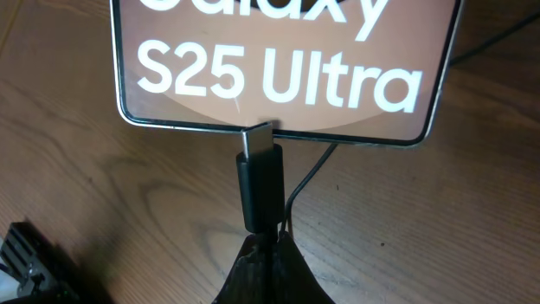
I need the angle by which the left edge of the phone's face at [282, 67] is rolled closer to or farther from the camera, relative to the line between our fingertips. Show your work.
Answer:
Normal (right, down, forward): [-0.02, 0.29, -0.96]
Line between the fingertips: [1.00, 0.01, 0.03]
Result: 3° farther.
